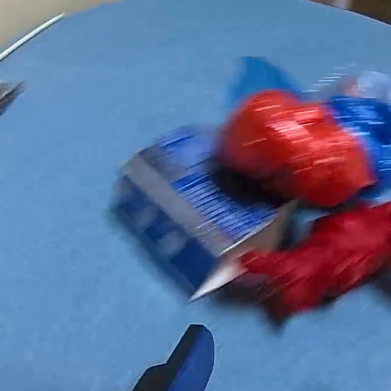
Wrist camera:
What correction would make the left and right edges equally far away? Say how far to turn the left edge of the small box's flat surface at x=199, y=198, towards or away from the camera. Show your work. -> Normal (right, down, forward): [-0.03, -0.67, -0.74]
Result: turn it 1° towards the camera
